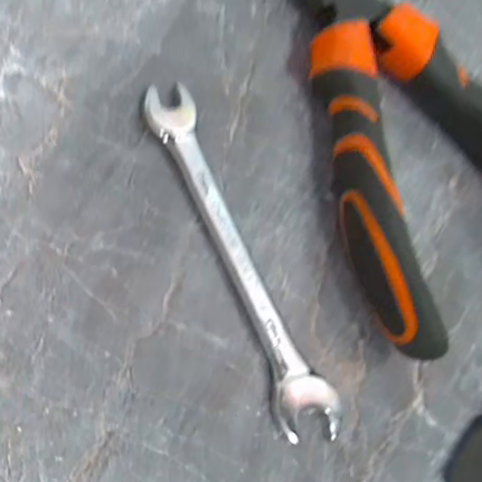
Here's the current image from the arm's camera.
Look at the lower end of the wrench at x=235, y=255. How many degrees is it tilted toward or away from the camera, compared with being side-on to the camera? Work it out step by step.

Ends: lower x=325, y=443; upper x=154, y=85
Axis, upper to lower (right, down, forward): x=0.41, y=0.91, z=0.04
Result: 3 degrees away from the camera.

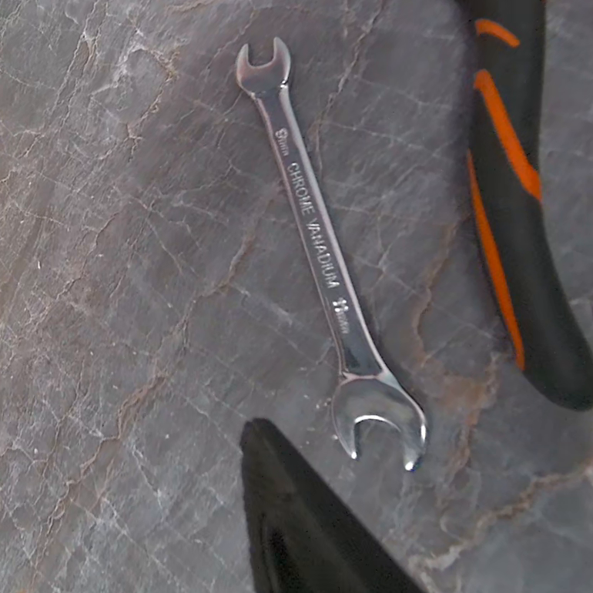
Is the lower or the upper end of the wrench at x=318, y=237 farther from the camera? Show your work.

Ends: upper x=254, y=40; lower x=395, y=472
Axis, lower to upper (right, down, forward): x=-0.25, y=-0.97, z=0.08
Result: The upper end.

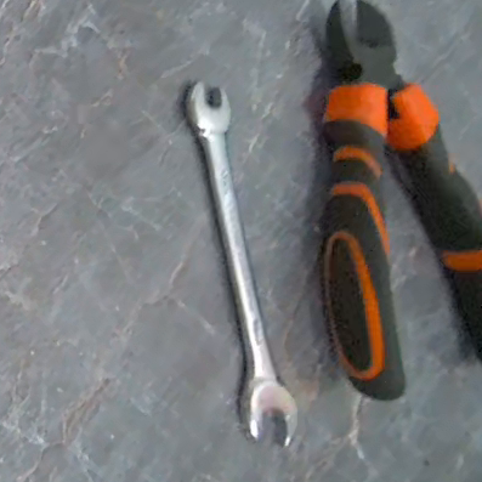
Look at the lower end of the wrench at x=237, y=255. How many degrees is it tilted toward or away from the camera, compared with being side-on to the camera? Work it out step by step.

Ends: lower x=276, y=444; upper x=201, y=82
Axis, upper to lower (right, down, forward): x=0.14, y=0.99, z=0.05
Result: 4 degrees away from the camera.

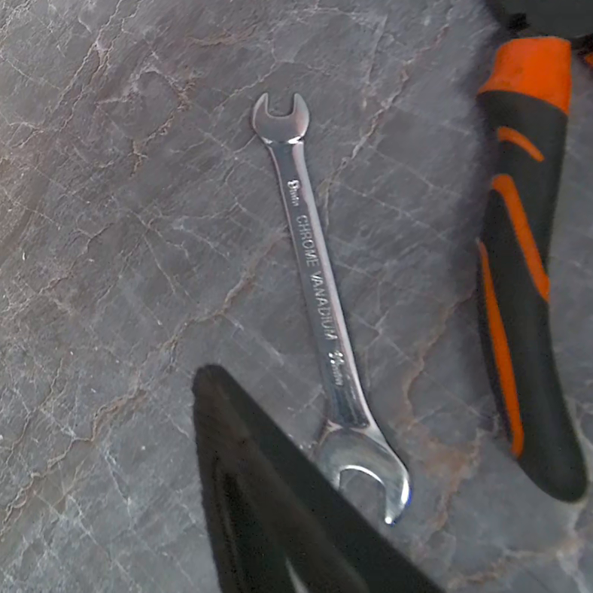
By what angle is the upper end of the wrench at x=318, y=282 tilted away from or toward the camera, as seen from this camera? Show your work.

Ends: upper x=273, y=91; lower x=376, y=524
Axis, lower to upper (right, down, forward): x=-0.14, y=-0.99, z=0.06
Result: 5 degrees away from the camera.

